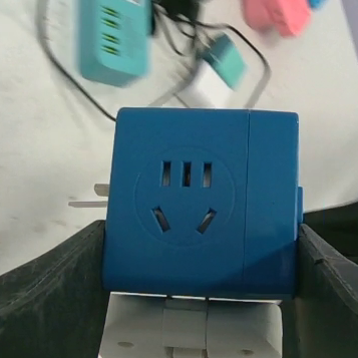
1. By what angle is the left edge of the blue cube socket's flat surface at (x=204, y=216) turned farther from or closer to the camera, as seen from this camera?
Farther by 5 deg.
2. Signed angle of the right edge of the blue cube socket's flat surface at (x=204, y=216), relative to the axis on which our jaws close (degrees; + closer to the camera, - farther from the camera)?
3
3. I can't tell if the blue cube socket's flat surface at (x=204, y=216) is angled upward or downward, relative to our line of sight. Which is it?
Up.
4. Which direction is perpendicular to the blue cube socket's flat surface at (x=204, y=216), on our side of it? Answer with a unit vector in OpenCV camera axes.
x=-0.14, y=-0.28, z=-0.95
